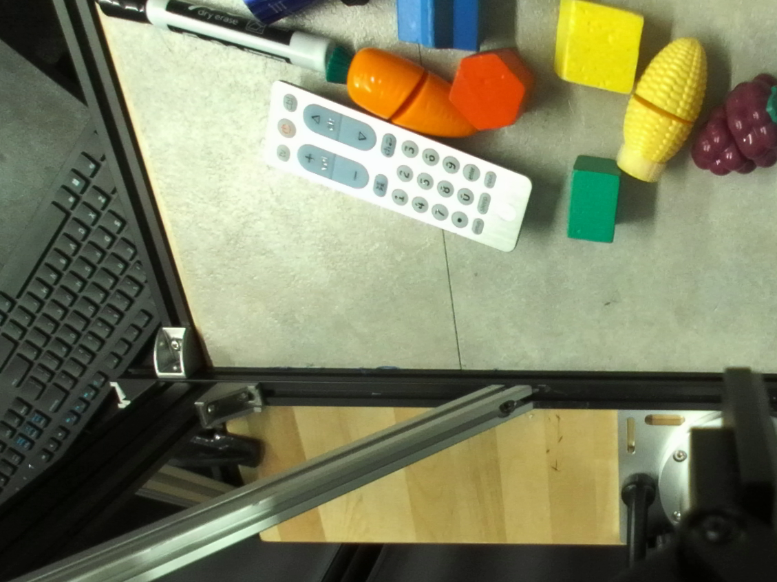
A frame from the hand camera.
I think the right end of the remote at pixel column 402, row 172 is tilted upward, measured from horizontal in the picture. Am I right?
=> No.
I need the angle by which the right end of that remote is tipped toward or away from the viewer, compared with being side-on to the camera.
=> 14 deg toward the viewer.
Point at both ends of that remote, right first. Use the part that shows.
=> column 523, row 222 and column 263, row 115
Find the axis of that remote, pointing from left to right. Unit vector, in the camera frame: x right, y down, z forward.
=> (0.91, 0.35, -0.21)
